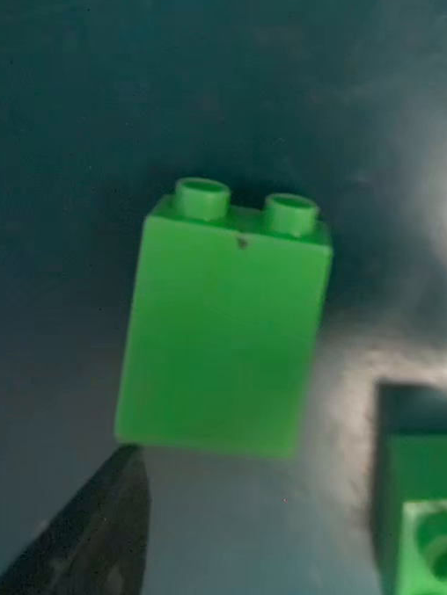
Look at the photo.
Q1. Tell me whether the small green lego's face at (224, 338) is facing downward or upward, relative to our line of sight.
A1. down

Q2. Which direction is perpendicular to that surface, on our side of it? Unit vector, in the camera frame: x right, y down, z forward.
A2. (-0.08, 0.42, -0.91)

